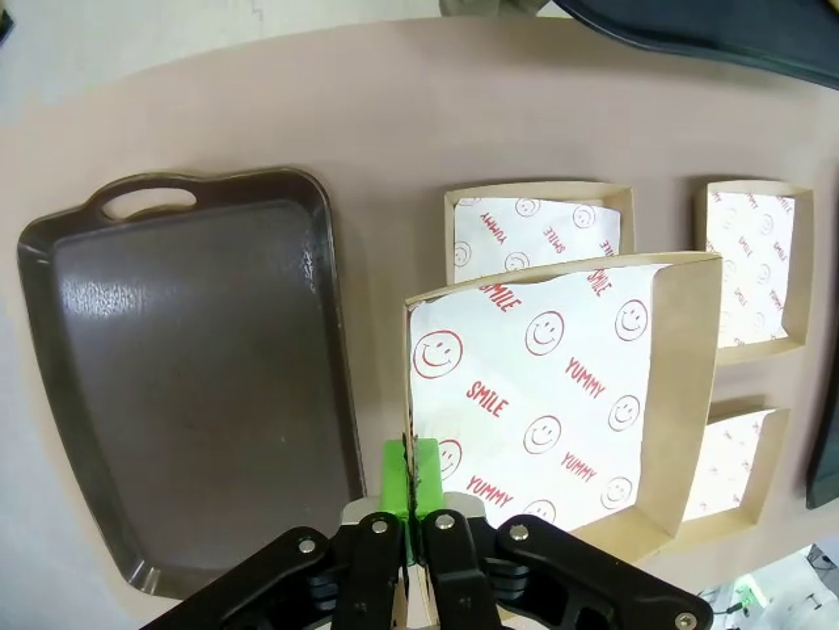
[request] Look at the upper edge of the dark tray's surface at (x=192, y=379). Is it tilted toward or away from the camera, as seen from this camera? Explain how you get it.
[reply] Normal (right, down, forward): [0.02, 0.24, -0.97]
Result: Toward.
